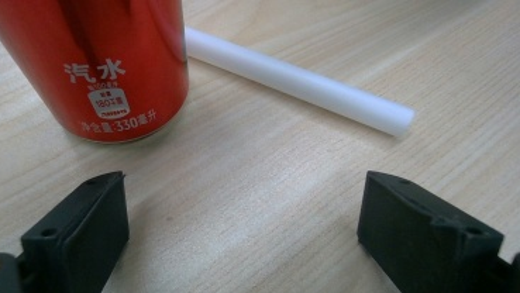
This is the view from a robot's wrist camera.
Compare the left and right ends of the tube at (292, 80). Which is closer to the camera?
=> Right.
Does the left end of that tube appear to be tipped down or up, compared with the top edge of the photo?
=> Up.
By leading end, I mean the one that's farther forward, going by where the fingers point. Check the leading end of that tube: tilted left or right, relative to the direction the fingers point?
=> Left.
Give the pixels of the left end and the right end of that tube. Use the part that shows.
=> (182, 39) and (410, 124)
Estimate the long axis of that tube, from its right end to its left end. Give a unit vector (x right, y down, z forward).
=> x=-0.91, y=-0.40, z=0.13
